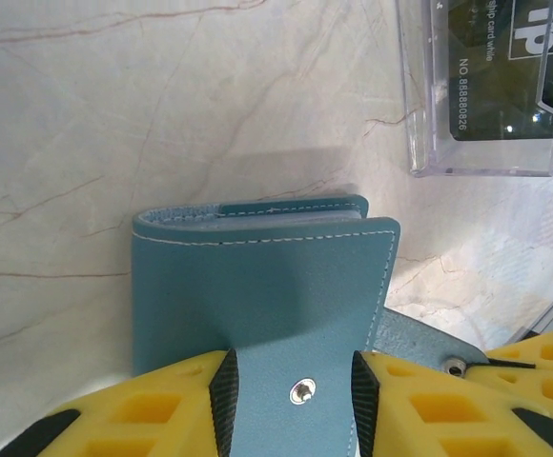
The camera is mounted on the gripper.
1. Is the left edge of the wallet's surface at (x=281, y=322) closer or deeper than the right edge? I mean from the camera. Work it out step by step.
Normal (right, down, forward): [0.45, 0.31, -0.84]
Result: closer
